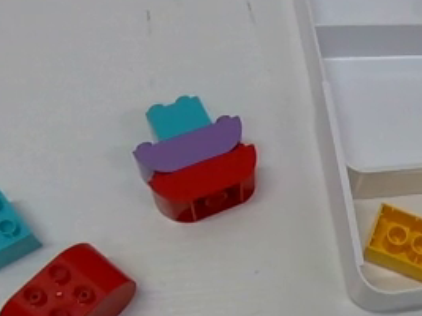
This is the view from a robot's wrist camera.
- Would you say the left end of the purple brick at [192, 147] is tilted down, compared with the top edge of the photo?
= yes
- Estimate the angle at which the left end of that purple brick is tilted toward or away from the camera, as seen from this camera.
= toward the camera by 7 degrees
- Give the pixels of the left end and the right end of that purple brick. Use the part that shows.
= [139, 166] and [244, 128]
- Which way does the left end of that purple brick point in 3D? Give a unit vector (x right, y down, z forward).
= (-0.92, 0.37, -0.15)
